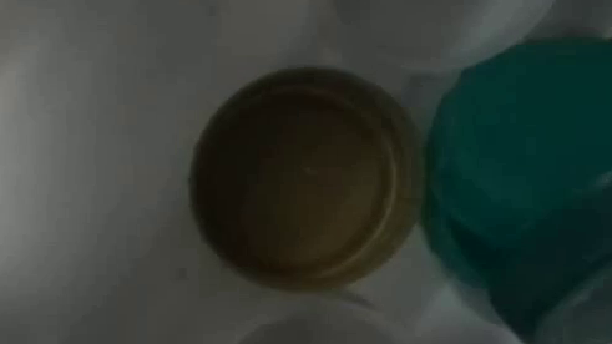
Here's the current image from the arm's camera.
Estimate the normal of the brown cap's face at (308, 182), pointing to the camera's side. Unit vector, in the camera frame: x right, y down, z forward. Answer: (0.23, -0.09, -0.97)
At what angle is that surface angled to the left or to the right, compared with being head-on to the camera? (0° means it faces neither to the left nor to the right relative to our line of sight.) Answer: To the right by 14°.
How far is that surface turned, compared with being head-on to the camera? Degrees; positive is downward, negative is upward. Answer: -5
